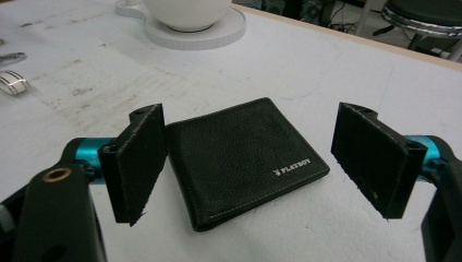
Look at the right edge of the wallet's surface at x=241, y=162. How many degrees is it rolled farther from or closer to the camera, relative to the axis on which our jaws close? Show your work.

Normal (right, down, forward): (0.03, -0.70, -0.72)
Line between the fingertips: (1.00, 0.01, 0.01)
Result: Farther by 1°

